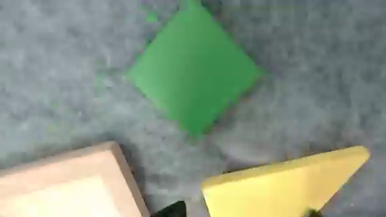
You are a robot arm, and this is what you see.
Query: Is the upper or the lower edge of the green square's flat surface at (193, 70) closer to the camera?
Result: upper
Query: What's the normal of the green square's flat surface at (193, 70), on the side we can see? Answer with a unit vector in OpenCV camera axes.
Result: x=-0.05, y=0.27, z=-0.96
